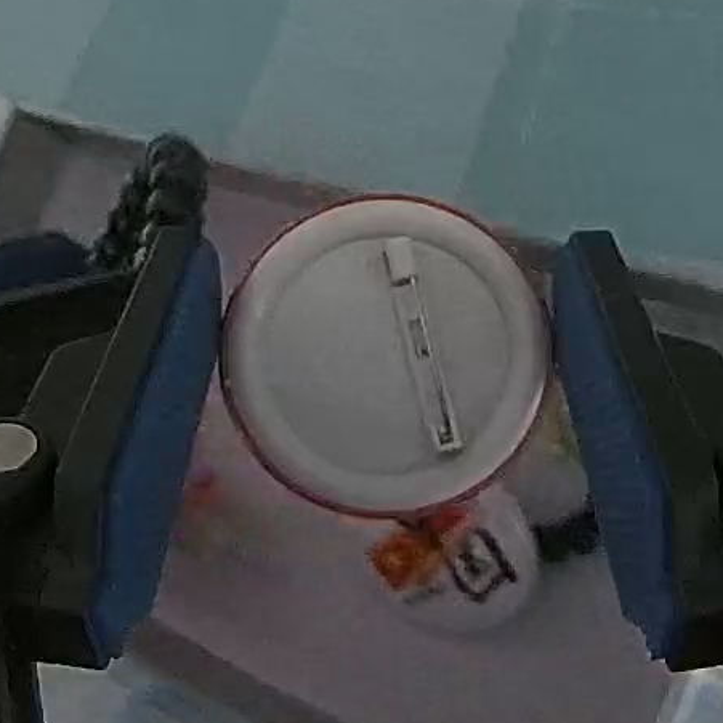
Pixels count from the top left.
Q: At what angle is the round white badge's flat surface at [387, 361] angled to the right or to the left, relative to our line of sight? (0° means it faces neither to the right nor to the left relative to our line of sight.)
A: 1° right.
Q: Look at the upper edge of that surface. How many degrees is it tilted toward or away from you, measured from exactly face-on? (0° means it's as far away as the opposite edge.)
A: 5° away.
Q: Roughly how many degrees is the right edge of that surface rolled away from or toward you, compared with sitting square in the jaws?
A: 1° away.
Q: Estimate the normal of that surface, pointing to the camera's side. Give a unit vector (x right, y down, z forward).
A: (0.00, -0.09, -1.00)
